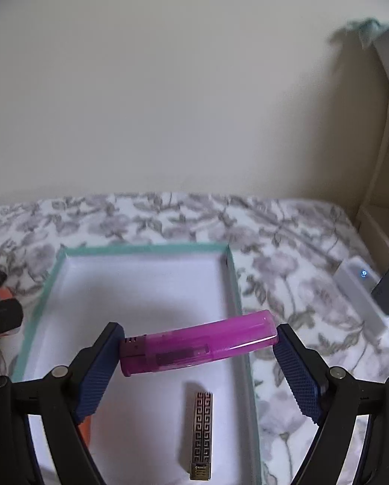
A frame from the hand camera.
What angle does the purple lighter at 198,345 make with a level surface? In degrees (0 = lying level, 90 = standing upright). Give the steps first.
Ends: right 275,324; left 119,359
Axis, left to right (right, down, forward): [0.98, -0.19, 0.10]
Up: [-0.01, -0.76, -0.65]
Result: 4 degrees
